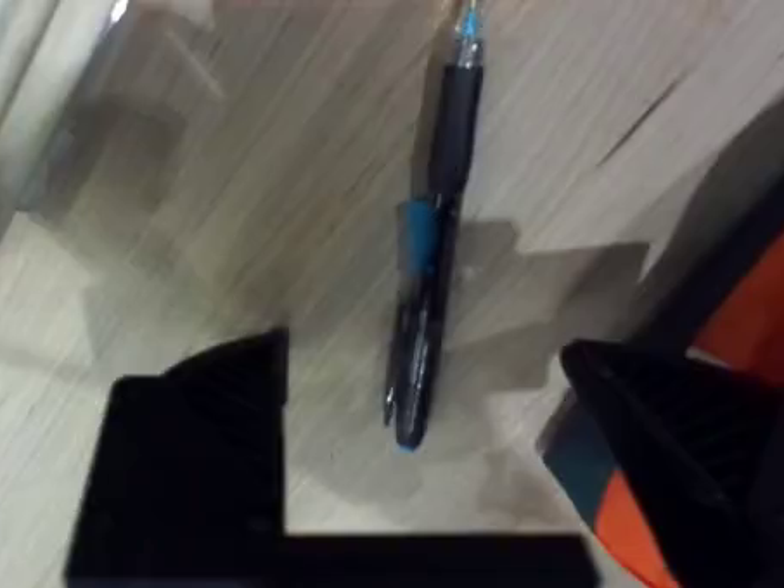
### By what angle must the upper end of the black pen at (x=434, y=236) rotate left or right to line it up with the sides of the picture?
Turn it 10 deg left.

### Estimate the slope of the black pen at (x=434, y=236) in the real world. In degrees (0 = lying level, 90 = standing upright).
0 deg.

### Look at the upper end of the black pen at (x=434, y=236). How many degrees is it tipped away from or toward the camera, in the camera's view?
21 deg toward.

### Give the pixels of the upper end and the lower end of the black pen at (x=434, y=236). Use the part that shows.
(x=477, y=0) and (x=397, y=446)

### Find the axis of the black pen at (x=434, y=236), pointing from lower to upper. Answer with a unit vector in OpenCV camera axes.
x=0.13, y=-0.90, z=-0.42

